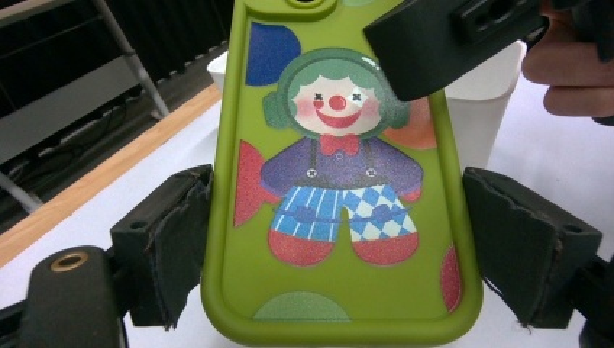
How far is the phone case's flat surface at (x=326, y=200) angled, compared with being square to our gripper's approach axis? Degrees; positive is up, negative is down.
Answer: 39
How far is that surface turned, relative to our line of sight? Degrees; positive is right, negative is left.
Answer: 4
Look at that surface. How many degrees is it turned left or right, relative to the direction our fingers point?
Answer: right by 1 degree
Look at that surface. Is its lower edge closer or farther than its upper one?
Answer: closer
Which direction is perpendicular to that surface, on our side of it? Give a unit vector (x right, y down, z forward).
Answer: (0.01, -0.37, -0.93)
